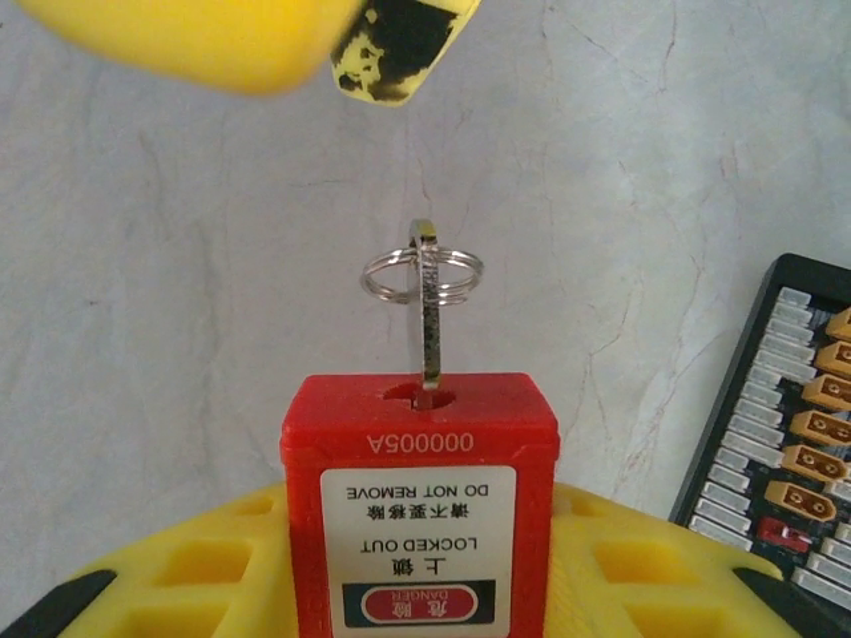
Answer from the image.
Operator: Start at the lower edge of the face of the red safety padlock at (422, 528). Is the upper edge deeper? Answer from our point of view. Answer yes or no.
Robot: No.
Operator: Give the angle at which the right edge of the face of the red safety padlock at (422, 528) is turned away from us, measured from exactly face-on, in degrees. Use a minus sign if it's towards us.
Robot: 1
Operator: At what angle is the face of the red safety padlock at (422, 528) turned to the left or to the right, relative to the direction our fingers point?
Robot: To the right by 1°.
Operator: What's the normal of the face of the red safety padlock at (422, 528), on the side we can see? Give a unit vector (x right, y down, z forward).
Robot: x=0.03, y=0.24, z=-0.97
